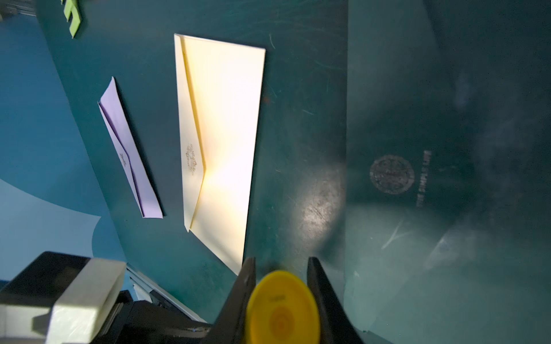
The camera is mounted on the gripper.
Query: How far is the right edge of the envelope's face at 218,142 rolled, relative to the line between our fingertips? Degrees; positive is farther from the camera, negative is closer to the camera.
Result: -34
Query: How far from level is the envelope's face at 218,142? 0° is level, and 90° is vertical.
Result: 0°
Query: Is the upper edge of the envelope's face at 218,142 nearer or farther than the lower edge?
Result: Nearer
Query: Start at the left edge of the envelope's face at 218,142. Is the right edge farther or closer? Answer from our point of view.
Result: Closer
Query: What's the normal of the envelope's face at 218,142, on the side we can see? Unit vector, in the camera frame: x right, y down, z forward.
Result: x=-0.57, y=0.30, z=-0.76
